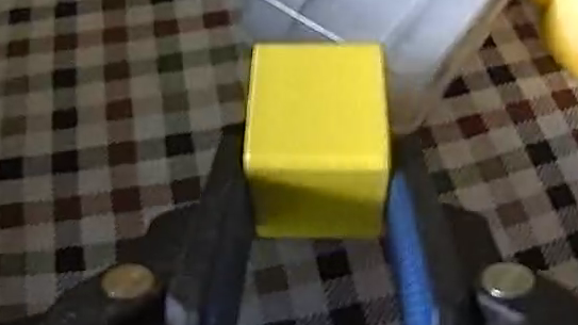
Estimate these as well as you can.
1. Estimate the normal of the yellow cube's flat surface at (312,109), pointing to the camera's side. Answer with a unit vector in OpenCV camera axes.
[-0.08, -0.50, -0.86]
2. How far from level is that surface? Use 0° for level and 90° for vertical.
4°
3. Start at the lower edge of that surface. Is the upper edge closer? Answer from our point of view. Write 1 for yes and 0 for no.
0
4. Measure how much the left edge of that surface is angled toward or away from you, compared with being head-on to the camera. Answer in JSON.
{"direction": "away", "degrees": 3}
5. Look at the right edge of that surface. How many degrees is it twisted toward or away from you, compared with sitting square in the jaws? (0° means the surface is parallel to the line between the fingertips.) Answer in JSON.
{"direction": "toward", "degrees": 3}
